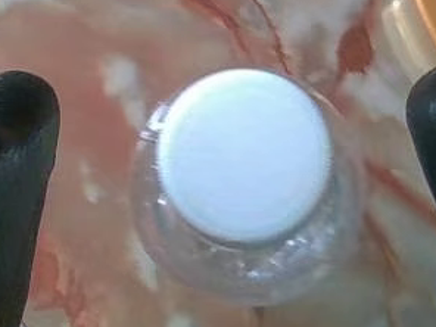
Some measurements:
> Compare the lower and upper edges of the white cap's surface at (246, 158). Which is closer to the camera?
the lower edge
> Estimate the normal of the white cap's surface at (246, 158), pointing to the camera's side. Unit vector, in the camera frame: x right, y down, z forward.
[-0.03, -0.26, -0.96]
